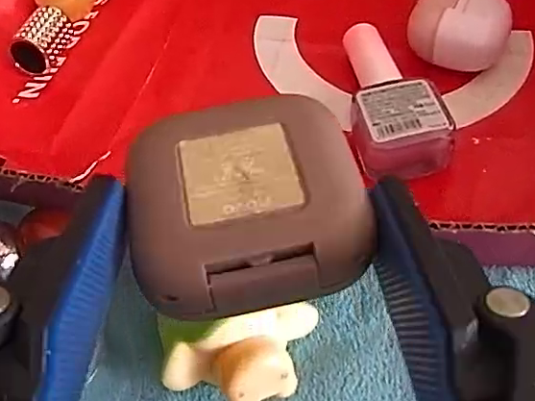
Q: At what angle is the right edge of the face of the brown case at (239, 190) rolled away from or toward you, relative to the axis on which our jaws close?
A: toward by 7°
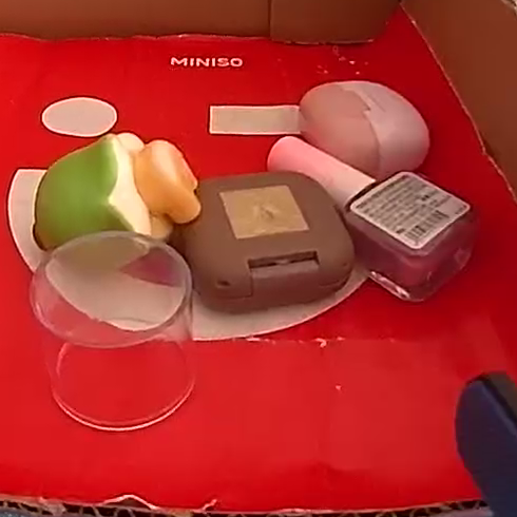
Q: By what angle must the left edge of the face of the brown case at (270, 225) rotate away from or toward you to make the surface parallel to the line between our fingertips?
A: 0°
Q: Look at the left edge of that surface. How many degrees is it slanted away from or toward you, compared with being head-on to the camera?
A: toward by 8°
